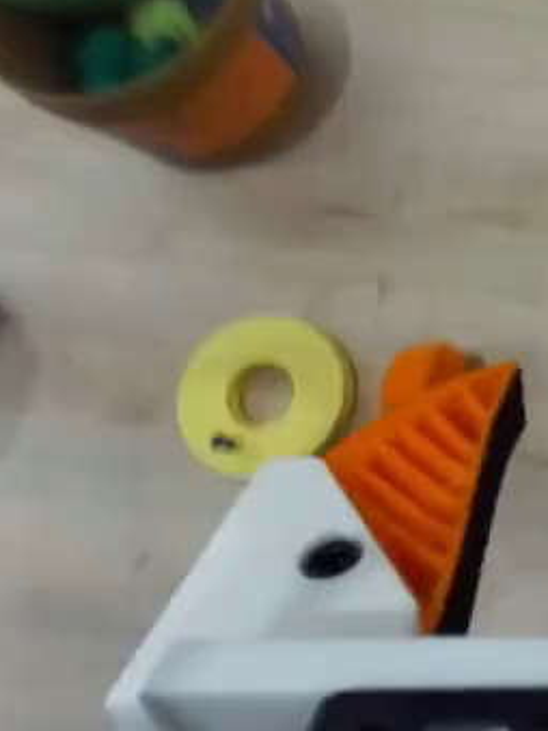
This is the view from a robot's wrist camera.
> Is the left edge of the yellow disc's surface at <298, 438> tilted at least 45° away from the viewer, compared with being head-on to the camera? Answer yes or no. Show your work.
Normal (right, down, forward): x=-0.45, y=-0.17, z=-0.87
Result: no
